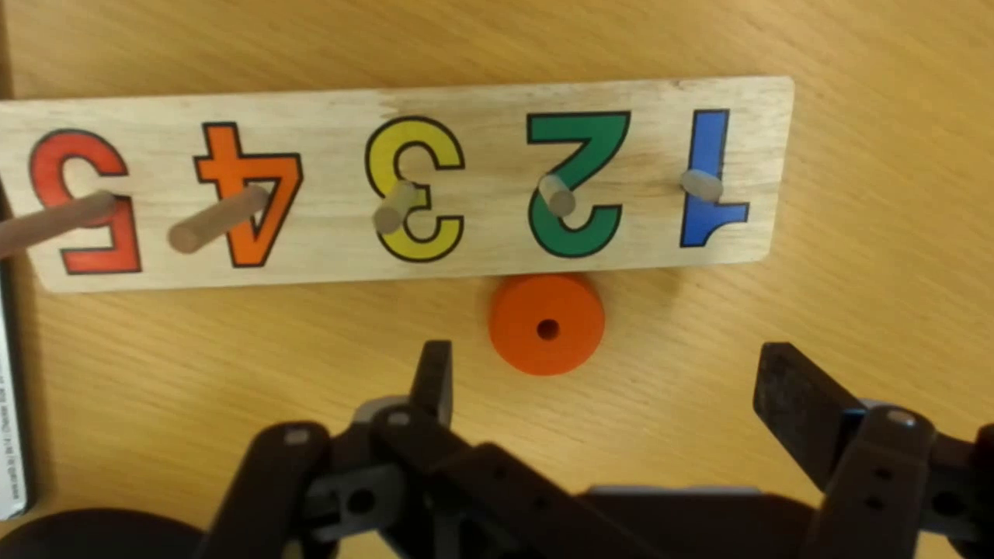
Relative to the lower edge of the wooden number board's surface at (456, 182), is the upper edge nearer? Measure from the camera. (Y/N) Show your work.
Normal (right, down, forward): x=0.04, y=0.37, z=-0.93
Result: Y
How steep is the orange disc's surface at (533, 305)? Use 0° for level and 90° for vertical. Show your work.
Normal (right, down, forward): x=0.03, y=0.38, z=-0.93
Up: x=0.04, y=0.37, z=-0.93
Result: 1°
